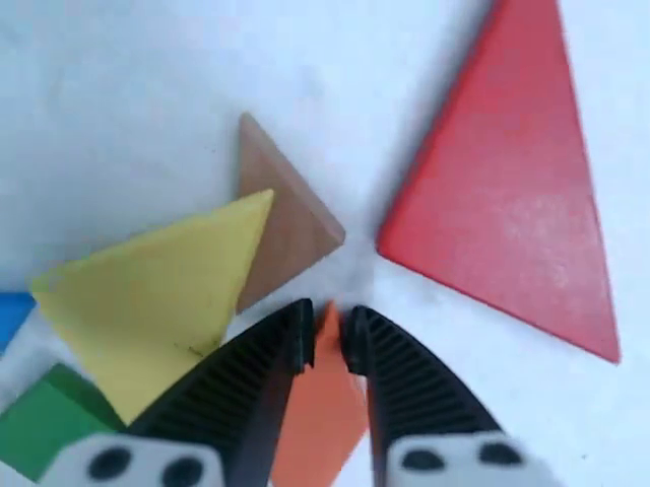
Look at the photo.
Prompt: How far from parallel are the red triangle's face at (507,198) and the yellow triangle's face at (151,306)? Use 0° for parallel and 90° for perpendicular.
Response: 3 deg

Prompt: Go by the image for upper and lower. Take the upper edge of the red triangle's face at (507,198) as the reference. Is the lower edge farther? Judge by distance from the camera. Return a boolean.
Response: true

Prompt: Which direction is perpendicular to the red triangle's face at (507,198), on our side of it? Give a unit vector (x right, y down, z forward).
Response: (-0.05, 0.37, -0.93)

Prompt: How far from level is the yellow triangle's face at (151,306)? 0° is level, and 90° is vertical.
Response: 1 deg

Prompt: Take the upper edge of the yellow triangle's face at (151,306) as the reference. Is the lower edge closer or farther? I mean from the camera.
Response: farther

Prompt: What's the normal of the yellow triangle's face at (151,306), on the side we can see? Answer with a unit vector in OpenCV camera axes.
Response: (-0.04, 0.42, -0.91)

